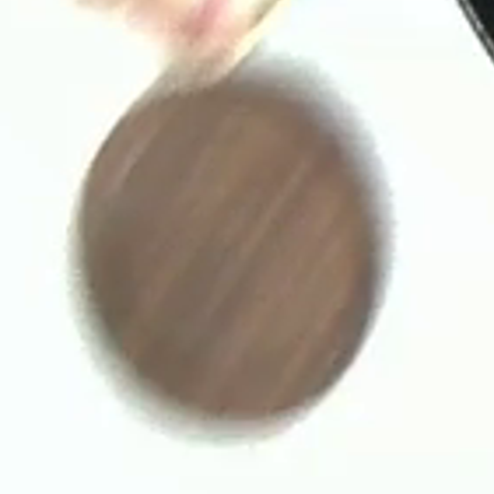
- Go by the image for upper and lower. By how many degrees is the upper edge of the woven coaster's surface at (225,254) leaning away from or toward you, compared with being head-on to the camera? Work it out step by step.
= Normal (right, down, forward): [-0.70, 0.05, -0.71]
Result: Toward by 4°
